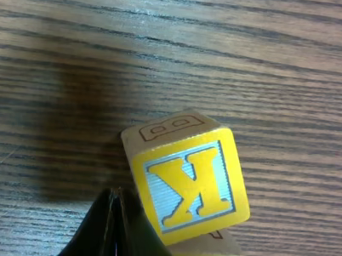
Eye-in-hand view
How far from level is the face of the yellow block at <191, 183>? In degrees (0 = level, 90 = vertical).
3 degrees

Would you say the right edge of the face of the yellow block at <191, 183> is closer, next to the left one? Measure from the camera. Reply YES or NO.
NO

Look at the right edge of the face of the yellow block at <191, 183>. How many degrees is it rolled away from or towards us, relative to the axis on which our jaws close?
2 degrees away

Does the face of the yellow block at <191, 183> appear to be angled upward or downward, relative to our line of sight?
Down

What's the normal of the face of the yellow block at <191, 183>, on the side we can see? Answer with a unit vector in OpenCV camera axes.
[0.22, 0.18, -0.96]

